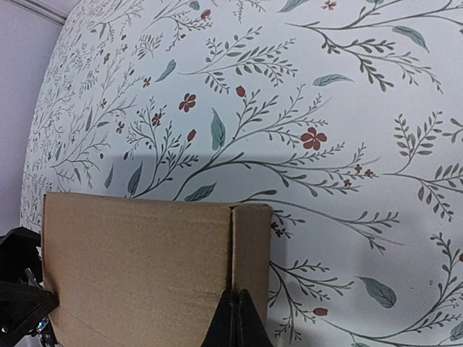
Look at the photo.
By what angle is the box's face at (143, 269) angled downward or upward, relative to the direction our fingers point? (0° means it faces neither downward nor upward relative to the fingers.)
up by 34°
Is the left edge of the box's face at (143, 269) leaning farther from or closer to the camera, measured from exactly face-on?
farther
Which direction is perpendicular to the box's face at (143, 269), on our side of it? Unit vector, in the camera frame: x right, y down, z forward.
x=-0.40, y=-0.13, z=-0.91
